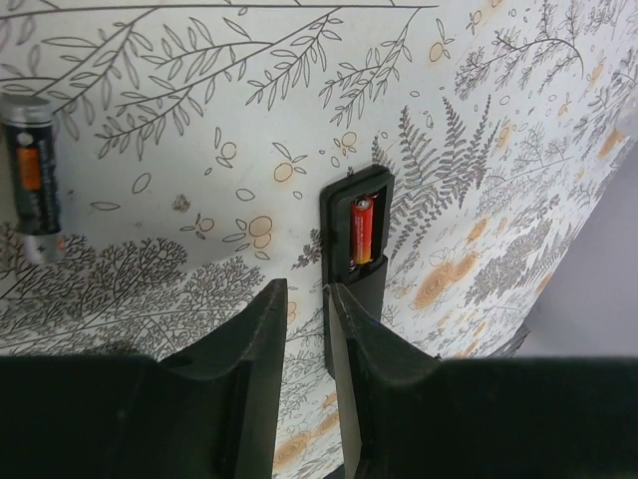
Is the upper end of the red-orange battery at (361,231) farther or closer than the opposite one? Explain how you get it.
Ends: upper (362,196); lower (361,265)
Axis, lower to upper (right, down, forward): (-0.06, -0.78, -0.63)
Result: Closer
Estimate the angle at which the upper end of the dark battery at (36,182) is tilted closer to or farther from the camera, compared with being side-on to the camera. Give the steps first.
Ends: upper (30,96); lower (42,263)
Axis, lower to upper (right, down, forward): (0.27, -0.85, -0.45)
Result: 25 deg closer to the camera
